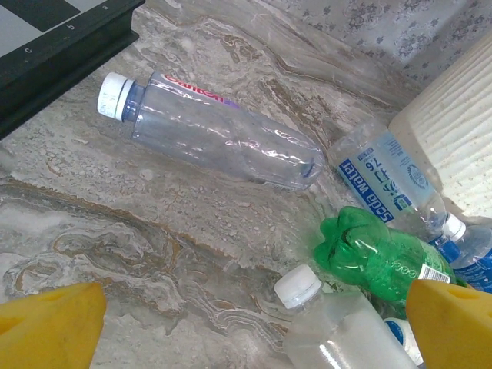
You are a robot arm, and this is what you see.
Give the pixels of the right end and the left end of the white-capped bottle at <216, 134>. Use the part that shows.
<320, 173> and <100, 91>
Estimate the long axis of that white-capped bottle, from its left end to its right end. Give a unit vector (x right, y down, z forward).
[0.91, 0.30, 0.28]
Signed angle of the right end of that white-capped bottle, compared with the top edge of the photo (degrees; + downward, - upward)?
21
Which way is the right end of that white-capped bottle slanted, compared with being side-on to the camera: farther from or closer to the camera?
Farther.
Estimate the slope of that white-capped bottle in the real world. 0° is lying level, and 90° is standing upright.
1°.
